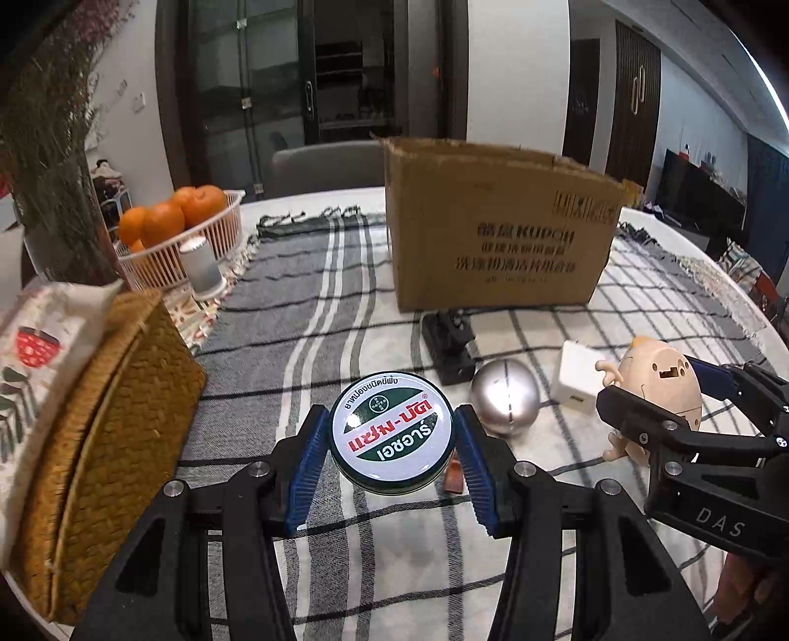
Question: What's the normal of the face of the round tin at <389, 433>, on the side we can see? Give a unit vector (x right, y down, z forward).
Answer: [-0.04, -0.67, -0.74]

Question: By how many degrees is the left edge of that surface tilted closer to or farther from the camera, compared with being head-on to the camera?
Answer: Farther by 3°

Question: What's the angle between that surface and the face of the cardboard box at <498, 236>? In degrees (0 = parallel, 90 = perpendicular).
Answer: 82°

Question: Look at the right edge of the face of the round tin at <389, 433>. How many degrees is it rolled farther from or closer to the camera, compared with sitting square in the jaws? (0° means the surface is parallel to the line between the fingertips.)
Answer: Closer by 4°

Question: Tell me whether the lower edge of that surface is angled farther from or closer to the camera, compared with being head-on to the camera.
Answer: Closer

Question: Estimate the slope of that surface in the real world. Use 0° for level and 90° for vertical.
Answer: 8°

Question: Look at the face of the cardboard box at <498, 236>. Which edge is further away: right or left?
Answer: Right

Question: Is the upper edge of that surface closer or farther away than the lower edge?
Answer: Closer

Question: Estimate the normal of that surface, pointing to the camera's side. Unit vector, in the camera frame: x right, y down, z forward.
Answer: [0.07, 0.64, -0.76]

